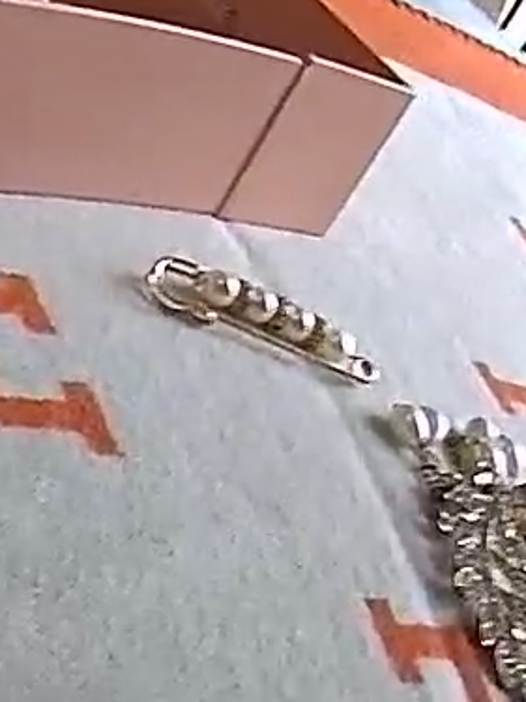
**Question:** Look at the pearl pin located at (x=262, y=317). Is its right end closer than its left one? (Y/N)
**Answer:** N

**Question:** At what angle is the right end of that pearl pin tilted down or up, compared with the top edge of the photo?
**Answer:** Down by 23 degrees

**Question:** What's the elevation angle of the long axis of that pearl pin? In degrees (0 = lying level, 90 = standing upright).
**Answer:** 0 degrees

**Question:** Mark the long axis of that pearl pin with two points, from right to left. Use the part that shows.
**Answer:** (x=377, y=368) and (x=144, y=271)

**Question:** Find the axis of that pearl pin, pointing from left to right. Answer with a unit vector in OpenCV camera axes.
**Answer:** (0.85, 0.30, 0.42)

